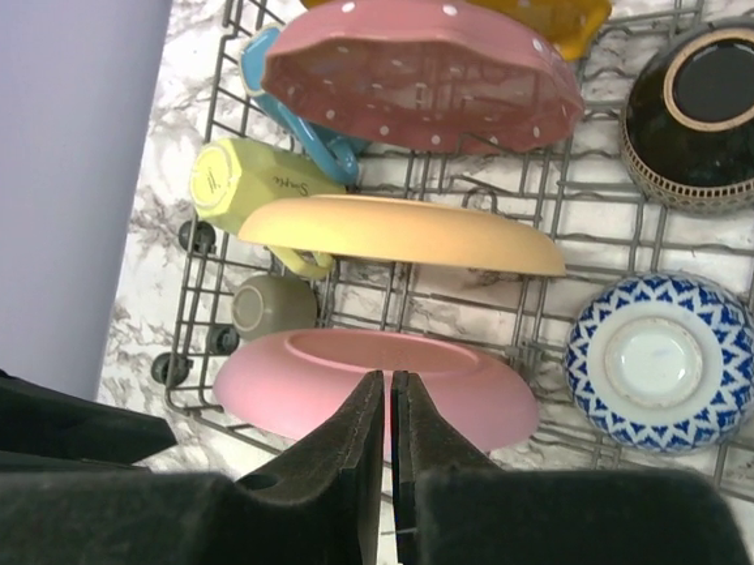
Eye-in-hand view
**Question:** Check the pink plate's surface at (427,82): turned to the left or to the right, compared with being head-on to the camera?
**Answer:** left

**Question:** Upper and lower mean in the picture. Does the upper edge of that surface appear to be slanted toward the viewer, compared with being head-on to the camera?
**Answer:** yes

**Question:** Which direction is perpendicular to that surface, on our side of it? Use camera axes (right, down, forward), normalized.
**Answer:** (-0.13, 0.99, 0.05)

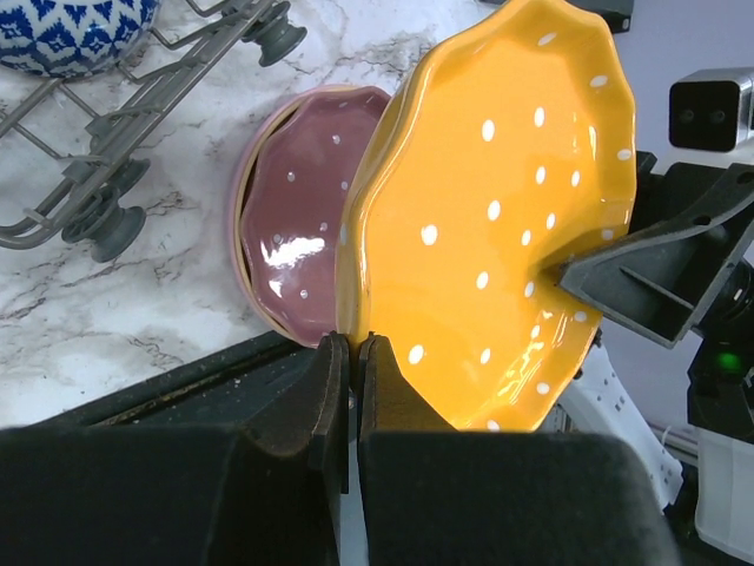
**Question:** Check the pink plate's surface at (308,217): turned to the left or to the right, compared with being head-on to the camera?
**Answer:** right

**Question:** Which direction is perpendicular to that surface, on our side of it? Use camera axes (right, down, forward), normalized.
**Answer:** (0.66, 0.22, -0.72)

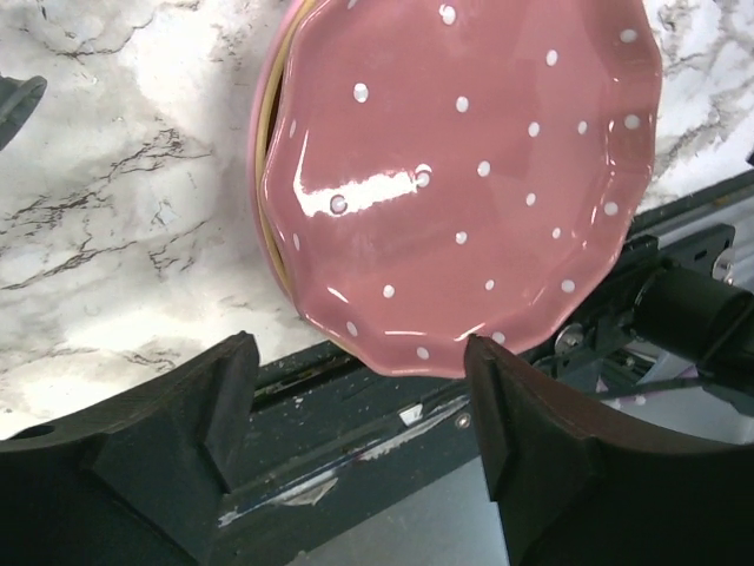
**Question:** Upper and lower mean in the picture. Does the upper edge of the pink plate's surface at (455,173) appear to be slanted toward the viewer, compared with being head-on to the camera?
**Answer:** yes

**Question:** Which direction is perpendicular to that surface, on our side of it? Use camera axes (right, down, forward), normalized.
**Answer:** (0.40, 0.36, -0.84)

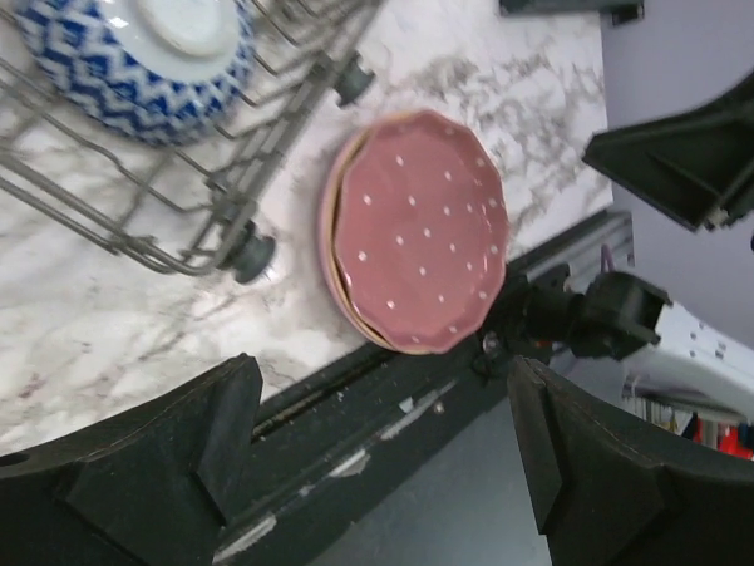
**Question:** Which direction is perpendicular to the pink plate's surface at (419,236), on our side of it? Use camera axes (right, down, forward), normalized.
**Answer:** (0.61, 0.05, -0.79)

